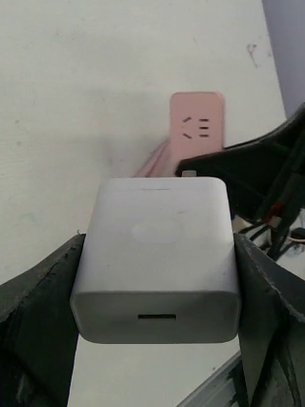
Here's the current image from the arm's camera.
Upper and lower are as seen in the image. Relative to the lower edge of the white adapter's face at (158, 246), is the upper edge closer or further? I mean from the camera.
further

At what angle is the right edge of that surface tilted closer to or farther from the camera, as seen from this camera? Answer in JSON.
{"direction": "closer", "degrees": 3}

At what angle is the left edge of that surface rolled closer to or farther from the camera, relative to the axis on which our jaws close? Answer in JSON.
{"direction": "farther", "degrees": 1}

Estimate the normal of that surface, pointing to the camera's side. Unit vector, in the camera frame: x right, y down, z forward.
[-0.05, -0.74, -0.67]

